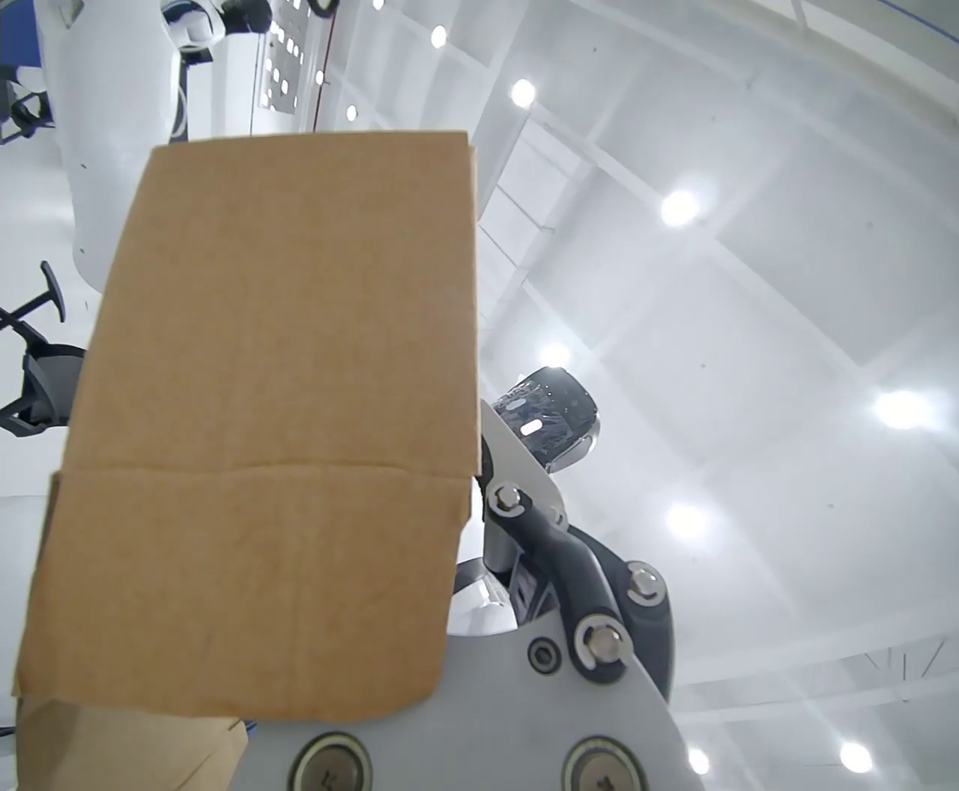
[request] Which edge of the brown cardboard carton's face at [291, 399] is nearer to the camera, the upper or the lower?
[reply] the lower edge
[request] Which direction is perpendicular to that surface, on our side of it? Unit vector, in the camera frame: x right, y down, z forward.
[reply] x=0.08, y=-0.33, z=-0.94
